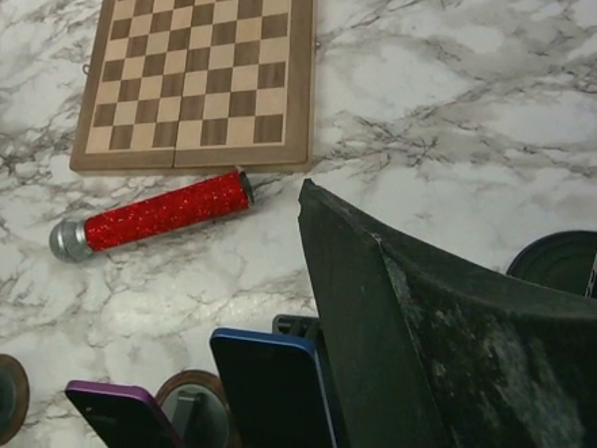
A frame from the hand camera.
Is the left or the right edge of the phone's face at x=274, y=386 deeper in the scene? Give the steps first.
Normal (right, down, forward): (-0.18, 0.62, -0.76)
Result: Left
